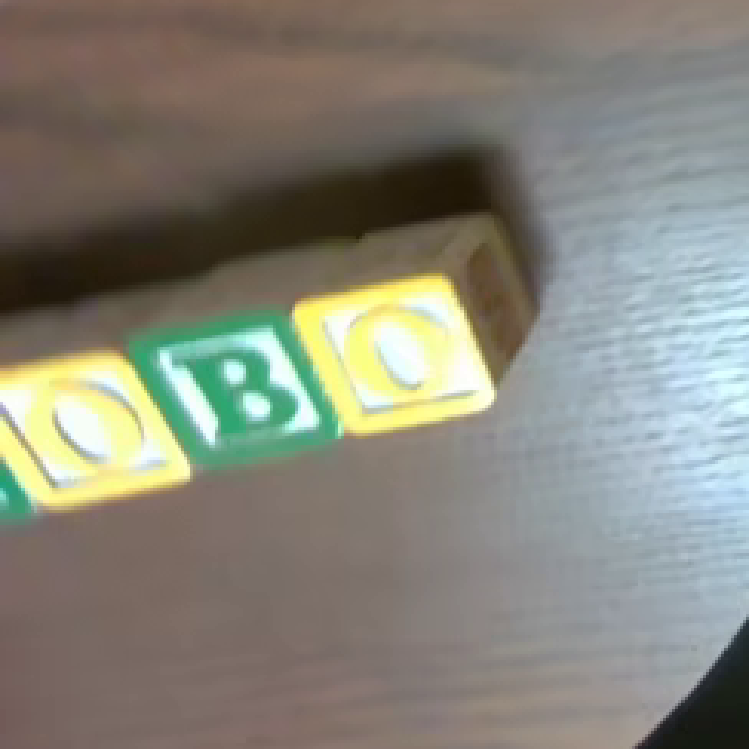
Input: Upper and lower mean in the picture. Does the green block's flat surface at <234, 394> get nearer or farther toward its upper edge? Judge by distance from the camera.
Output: nearer
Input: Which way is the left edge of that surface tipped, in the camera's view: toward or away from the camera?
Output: away
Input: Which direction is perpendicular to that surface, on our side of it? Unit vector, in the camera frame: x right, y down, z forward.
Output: (-0.36, 0.51, -0.78)
